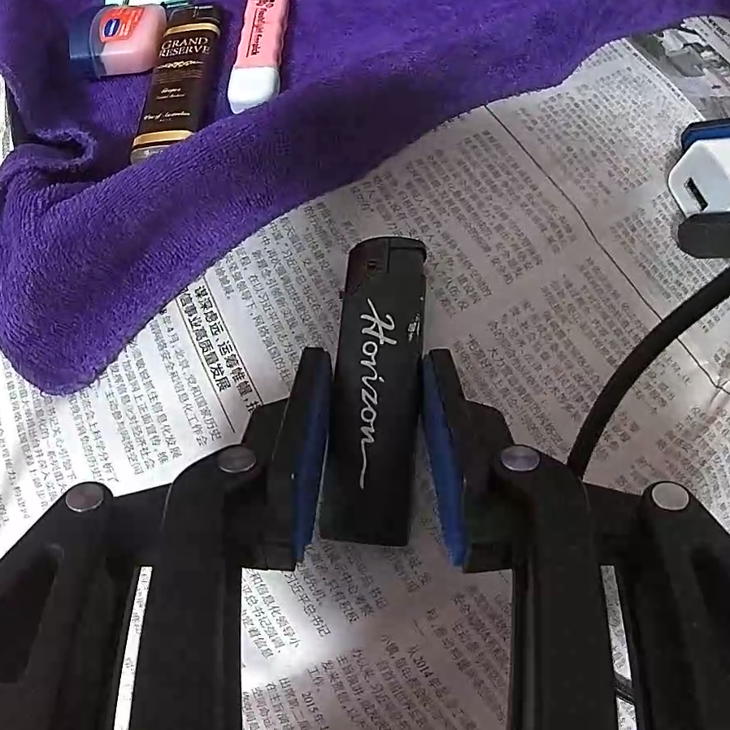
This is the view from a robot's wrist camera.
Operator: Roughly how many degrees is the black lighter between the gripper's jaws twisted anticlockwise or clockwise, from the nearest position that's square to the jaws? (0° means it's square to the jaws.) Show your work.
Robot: Ends: upper x=388, y=236; lower x=361, y=543
Axis, lower to upper (right, down, forward): [0.09, -0.97, 0.23]
Fingers: [0.00, -0.50, 0.87]
Result: clockwise by 7°
